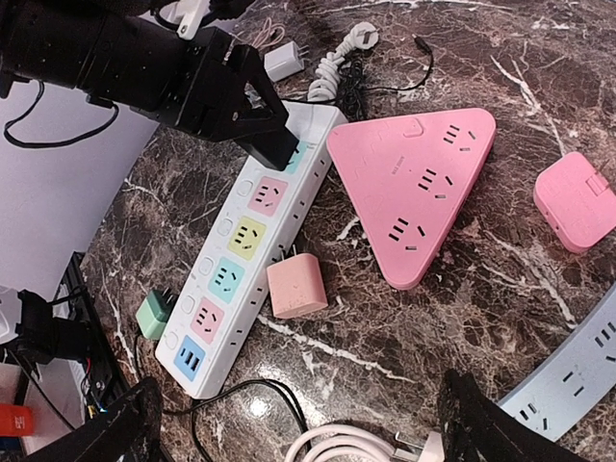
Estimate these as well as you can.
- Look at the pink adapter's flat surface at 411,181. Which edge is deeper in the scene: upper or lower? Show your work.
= Normal (right, down, forward): [-0.33, -0.24, -0.92]
Result: Upper.
